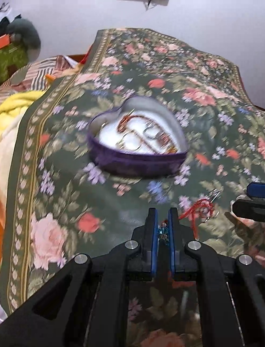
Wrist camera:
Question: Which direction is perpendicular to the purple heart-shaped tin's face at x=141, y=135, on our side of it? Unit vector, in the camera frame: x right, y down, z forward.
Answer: x=0.09, y=-0.53, z=-0.84

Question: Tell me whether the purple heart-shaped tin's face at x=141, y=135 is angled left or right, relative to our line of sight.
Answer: Right.

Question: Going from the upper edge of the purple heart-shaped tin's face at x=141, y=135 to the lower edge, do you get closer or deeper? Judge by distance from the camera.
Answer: Closer.

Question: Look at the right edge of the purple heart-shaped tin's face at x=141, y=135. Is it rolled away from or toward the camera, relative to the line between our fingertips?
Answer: Away.

